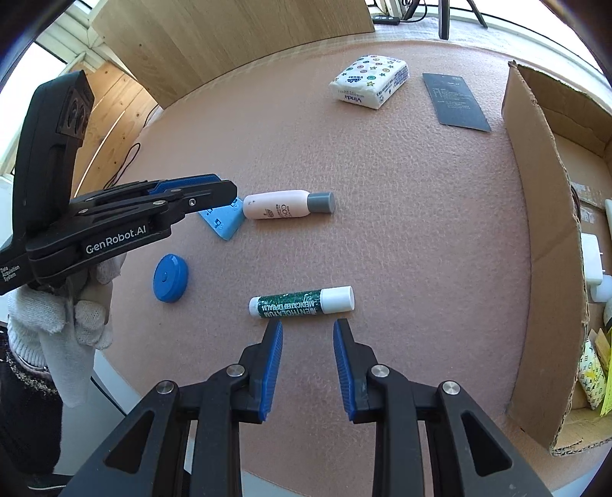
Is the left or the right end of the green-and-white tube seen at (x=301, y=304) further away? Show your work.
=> Ends: right (x=354, y=298); left (x=249, y=309)
Axis, left to right (right, down, forward): (0.92, -0.18, -0.34)
Result: Left.
